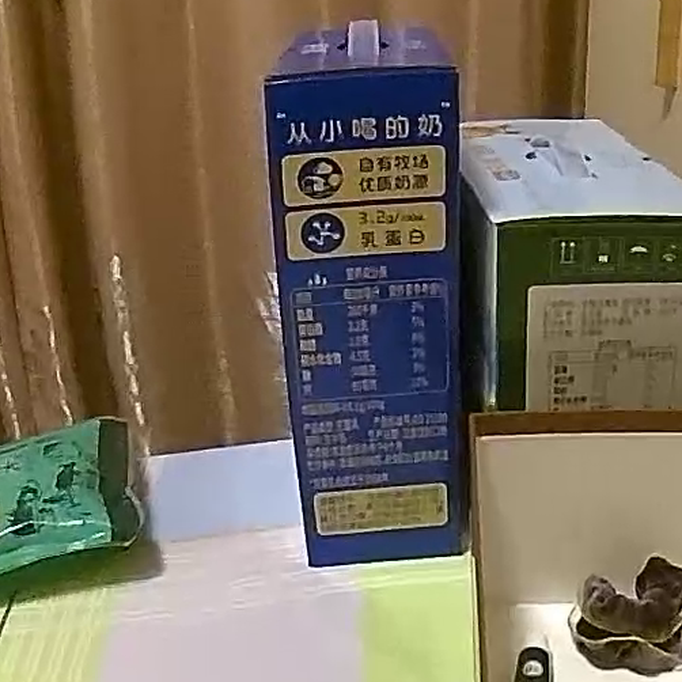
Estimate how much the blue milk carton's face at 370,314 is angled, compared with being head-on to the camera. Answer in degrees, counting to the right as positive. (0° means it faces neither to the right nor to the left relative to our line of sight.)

1

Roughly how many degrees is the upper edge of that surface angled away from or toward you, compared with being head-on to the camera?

Toward by 21 deg

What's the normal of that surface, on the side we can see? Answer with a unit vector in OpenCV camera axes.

[0.00, 0.38, -0.92]

